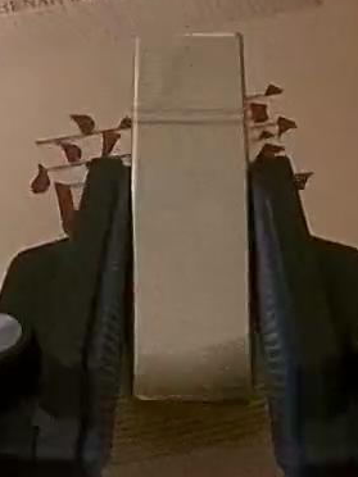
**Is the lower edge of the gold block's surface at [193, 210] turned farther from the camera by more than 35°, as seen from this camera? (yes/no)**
No.

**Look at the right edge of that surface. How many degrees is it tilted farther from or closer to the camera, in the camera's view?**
Closer by 1°.

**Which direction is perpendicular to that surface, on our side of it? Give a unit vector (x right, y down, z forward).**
x=-0.03, y=-0.29, z=-0.96

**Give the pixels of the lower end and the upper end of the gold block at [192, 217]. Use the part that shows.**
[190, 401] and [195, 32]

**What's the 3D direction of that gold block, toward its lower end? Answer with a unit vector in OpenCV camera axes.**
x=-0.02, y=0.96, z=-0.29

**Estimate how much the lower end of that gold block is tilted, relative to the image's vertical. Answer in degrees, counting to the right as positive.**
-1

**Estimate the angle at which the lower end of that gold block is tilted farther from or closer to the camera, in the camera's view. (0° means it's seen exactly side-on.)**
Closer by 19°.

